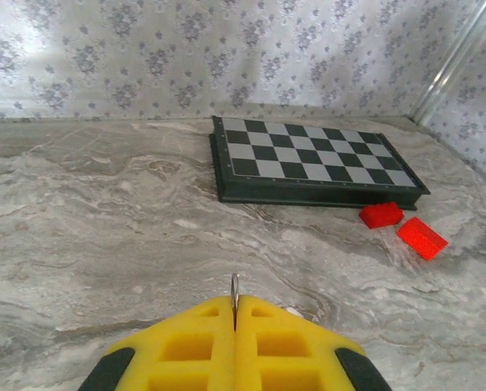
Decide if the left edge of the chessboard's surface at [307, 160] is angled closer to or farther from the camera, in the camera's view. Closer.
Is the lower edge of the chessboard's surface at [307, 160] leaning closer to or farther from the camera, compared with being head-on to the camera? Closer.
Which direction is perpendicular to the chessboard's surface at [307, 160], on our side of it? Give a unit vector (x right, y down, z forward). (0.22, -0.71, -0.67)
